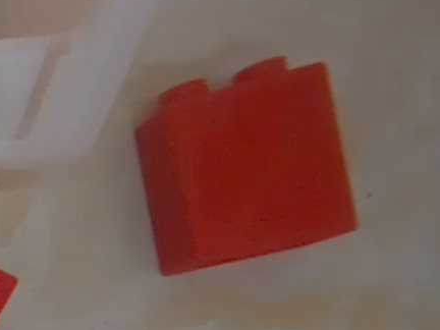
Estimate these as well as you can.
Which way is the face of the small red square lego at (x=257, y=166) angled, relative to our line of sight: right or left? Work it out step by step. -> Normal (right, down, forward): [0.45, -0.26, -0.86]
Result: Right.
